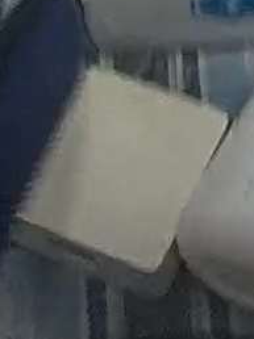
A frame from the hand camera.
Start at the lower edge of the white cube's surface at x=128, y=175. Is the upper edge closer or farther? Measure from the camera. farther
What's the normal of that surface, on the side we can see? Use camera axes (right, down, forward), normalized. x=-0.08, y=-0.48, z=-0.87
